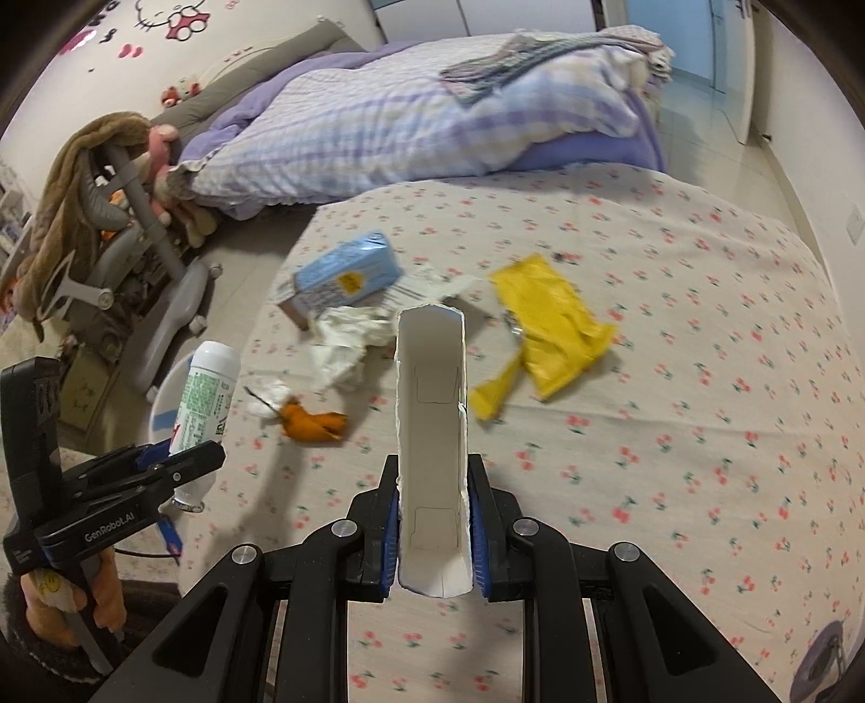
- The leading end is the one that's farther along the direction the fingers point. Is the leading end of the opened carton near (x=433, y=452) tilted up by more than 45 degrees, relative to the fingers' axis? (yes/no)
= Yes
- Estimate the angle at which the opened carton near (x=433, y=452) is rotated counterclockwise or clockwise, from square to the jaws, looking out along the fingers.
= Counterclockwise by 1 degree
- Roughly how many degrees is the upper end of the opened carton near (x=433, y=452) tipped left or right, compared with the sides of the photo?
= Left by 1 degree
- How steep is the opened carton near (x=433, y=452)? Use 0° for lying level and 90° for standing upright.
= 11 degrees
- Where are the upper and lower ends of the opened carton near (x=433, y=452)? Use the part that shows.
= (x=431, y=304) and (x=434, y=598)
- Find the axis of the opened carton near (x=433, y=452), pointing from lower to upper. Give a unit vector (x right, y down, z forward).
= (-0.01, -0.94, 0.35)
